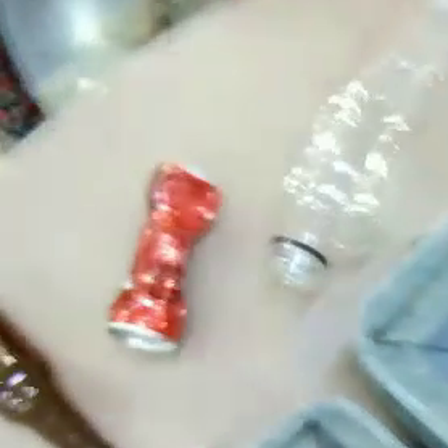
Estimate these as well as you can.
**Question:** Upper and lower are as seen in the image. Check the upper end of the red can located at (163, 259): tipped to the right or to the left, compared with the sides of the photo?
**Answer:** To the right

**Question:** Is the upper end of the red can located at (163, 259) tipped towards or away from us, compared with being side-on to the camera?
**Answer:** Away from us

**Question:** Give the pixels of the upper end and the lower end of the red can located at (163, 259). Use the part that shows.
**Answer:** (194, 170) and (139, 349)

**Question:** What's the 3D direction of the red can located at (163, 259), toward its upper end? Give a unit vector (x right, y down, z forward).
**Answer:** (0.25, -0.84, 0.49)

